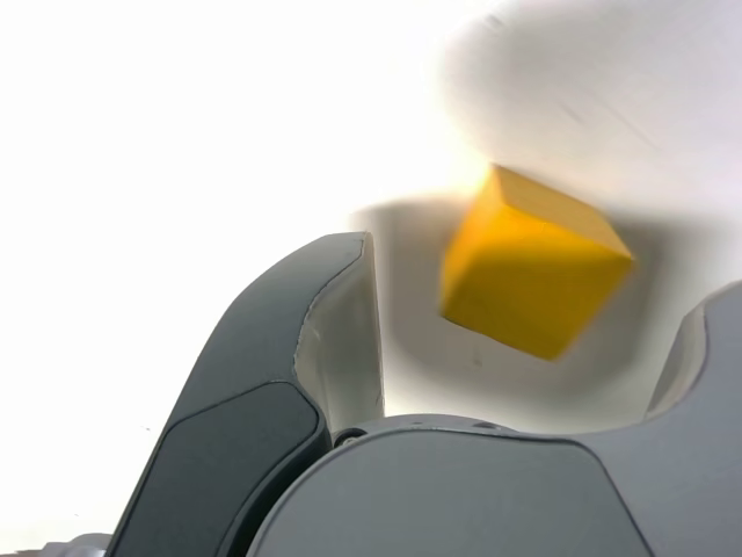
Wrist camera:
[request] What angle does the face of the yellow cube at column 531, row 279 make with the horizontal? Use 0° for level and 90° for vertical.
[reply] 1°
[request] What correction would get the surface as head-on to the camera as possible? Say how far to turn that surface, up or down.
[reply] turn it 28° up
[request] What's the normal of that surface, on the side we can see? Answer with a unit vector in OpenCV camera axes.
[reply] x=-0.18, y=0.46, z=-0.87
